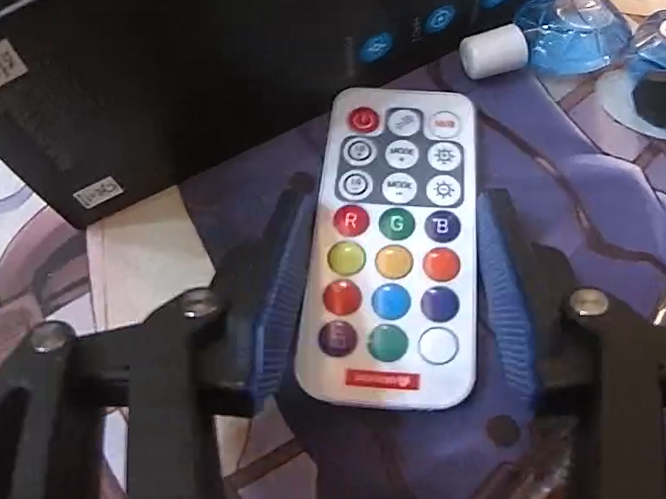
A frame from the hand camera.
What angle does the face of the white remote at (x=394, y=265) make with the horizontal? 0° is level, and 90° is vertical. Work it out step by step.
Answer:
Normal (right, down, forward): x=-0.12, y=-0.31, z=-0.94
Up: x=-0.10, y=-0.35, z=-0.93
Result: 2 degrees
